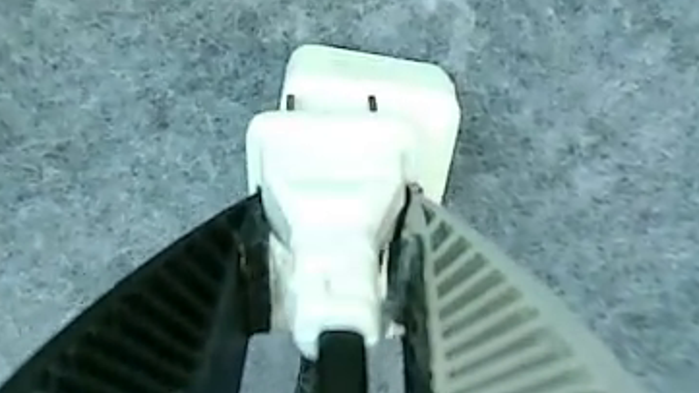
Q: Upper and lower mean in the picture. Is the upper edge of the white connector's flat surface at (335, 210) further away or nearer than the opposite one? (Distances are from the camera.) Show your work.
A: Normal (right, down, forward): [0.00, -0.52, -0.86]
Result: further away
